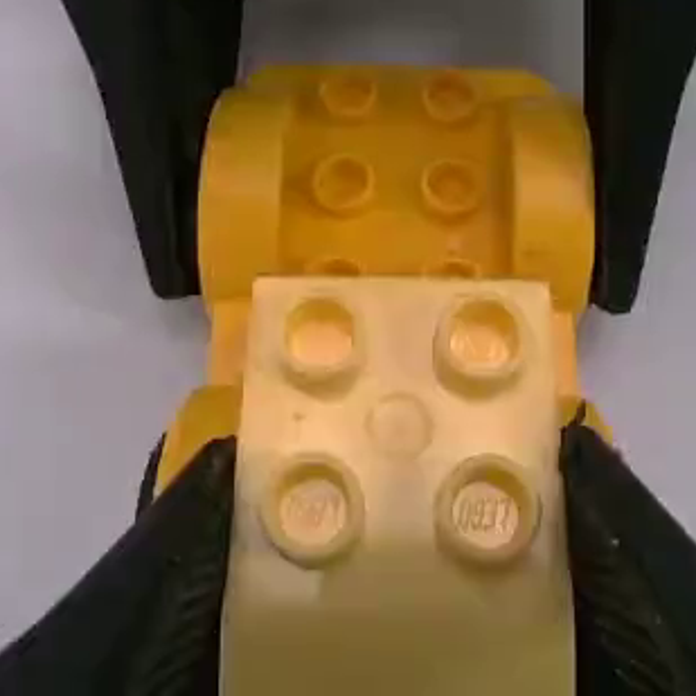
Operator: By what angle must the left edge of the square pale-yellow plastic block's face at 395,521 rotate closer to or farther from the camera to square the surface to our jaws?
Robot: turn it closer to the camera by 1°
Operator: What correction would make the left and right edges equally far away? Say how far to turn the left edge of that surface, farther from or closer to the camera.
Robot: turn it closer to the camera by 1°
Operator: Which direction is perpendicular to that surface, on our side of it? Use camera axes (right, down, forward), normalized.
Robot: (-0.07, -0.30, -0.95)
